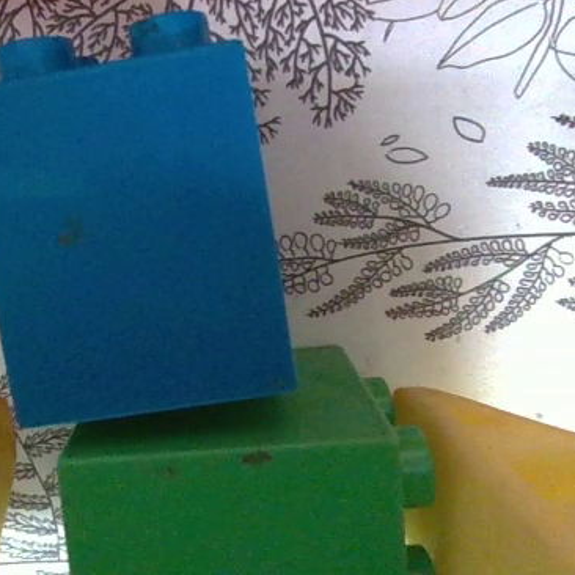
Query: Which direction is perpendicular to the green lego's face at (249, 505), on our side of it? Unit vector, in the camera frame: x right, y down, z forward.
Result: x=0.11, y=0.18, z=-0.98
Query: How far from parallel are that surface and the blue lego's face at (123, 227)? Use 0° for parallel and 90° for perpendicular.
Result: 3°
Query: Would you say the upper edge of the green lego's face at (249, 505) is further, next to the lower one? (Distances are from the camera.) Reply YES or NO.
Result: NO
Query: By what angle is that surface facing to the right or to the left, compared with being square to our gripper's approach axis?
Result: left by 2°
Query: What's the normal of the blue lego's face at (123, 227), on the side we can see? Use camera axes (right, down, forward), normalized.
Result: x=0.11, y=0.24, z=-0.97
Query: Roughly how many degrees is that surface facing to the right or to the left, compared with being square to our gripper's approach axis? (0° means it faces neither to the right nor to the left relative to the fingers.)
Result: left by 2°
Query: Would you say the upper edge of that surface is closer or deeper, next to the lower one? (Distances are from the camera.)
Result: closer
